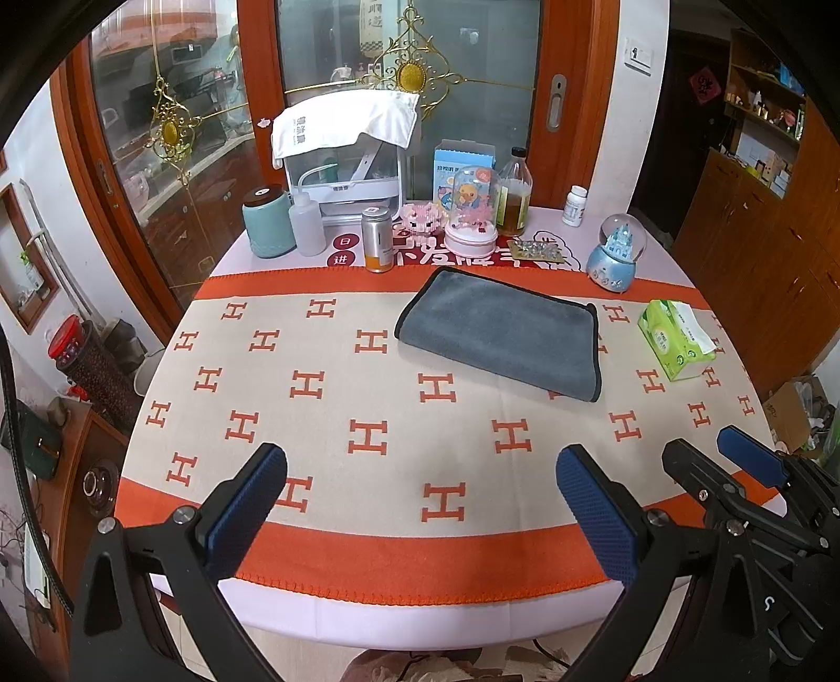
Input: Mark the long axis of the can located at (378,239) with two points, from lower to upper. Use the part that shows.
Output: (381,272) and (375,206)
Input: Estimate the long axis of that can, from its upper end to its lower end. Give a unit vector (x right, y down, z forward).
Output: x=0.02, y=0.73, z=0.68
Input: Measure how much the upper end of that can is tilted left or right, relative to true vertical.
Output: 0°
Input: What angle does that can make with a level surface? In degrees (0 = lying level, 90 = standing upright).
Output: 83°
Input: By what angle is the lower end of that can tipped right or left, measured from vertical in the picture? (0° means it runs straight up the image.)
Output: 5° right
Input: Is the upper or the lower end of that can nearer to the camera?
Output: Upper
